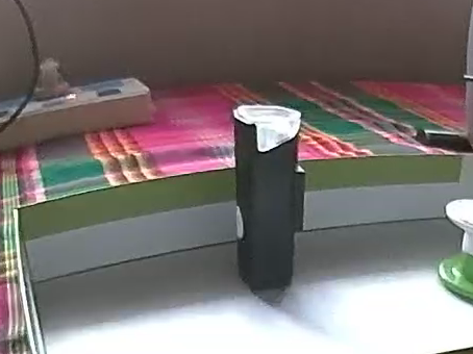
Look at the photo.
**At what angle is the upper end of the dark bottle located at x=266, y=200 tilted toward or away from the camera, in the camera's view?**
21° toward

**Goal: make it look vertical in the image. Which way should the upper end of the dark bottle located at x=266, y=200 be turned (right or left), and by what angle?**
turn it 1° left

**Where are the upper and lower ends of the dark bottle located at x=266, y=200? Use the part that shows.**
x=268, y=104 and x=265, y=297

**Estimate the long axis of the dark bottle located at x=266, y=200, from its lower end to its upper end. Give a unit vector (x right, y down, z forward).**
(-0.01, -0.95, -0.31)

